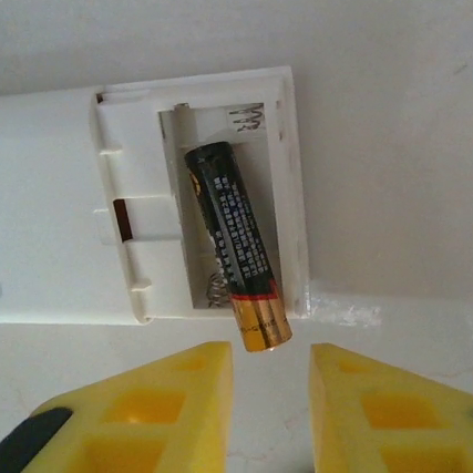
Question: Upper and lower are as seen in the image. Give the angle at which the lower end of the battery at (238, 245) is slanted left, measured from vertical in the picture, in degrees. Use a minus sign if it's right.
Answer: -18

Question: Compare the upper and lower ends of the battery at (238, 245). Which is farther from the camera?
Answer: the lower end

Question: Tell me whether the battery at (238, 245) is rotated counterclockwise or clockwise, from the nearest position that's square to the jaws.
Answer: counterclockwise

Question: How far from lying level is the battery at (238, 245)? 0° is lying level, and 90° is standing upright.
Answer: 10°

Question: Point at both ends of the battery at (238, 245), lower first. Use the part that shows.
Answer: (271, 348) and (206, 144)

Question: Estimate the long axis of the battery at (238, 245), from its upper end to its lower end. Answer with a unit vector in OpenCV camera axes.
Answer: x=0.30, y=0.94, z=0.16

